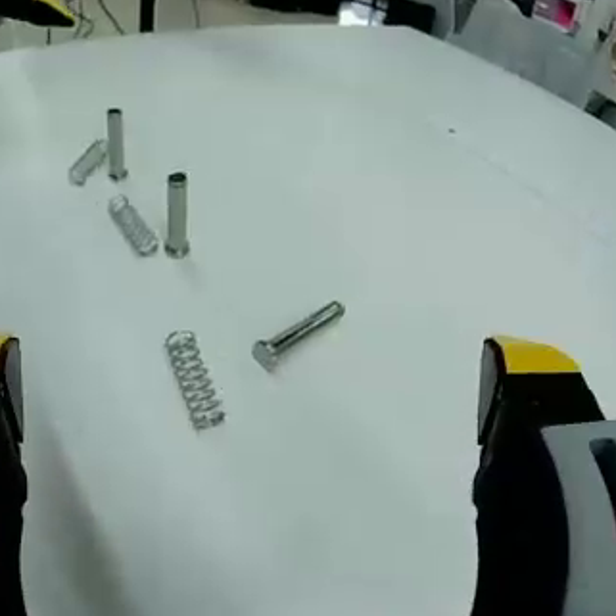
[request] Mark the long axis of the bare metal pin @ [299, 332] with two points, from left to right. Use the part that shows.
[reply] [255, 359] and [342, 304]
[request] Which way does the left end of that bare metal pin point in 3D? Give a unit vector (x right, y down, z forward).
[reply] [-0.70, 0.43, -0.58]
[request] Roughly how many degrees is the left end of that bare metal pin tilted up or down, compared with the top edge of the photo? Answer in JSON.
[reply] {"direction": "down", "degrees": 32}
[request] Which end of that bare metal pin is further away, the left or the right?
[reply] The right end.
